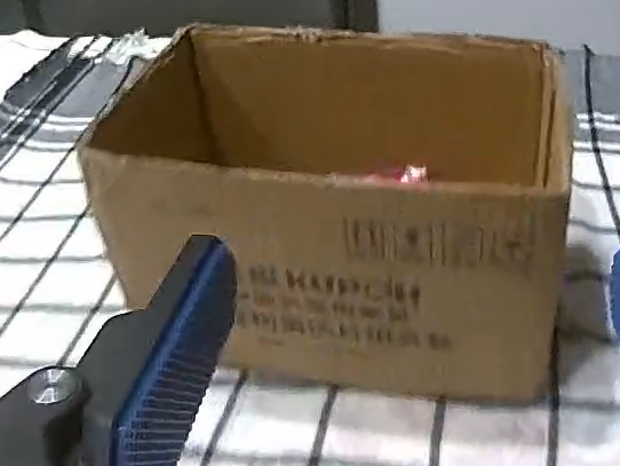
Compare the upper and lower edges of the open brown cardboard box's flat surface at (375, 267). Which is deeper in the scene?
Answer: Lower
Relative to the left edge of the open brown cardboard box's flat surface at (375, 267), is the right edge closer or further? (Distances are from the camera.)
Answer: Closer
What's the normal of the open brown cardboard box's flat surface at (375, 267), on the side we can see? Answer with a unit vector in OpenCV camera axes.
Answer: [-0.26, 0.66, -0.70]
